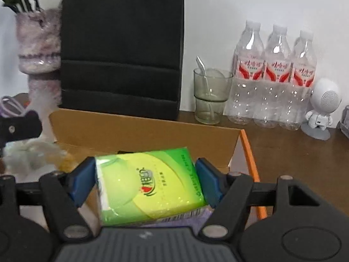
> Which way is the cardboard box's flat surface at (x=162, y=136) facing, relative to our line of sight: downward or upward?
downward
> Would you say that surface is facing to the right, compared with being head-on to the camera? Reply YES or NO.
NO
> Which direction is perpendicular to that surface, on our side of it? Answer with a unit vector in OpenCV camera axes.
[-0.12, 0.46, -0.88]
